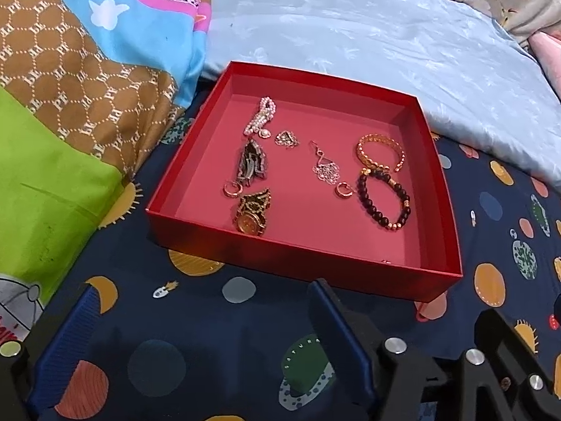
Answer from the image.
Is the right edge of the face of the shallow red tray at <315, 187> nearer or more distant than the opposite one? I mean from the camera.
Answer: more distant
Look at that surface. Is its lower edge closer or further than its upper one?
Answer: closer
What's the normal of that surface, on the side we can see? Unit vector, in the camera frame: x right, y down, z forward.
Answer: [0.12, -0.59, -0.80]
